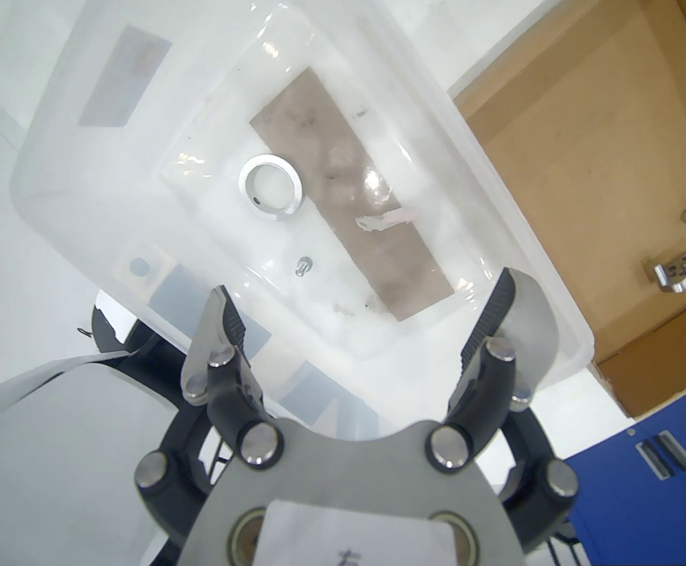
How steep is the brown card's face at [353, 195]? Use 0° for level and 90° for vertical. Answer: 1°
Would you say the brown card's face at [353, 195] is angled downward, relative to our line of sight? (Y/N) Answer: Y
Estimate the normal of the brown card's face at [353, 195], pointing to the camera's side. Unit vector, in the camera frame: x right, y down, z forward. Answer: x=-0.07, y=0.47, z=-0.88
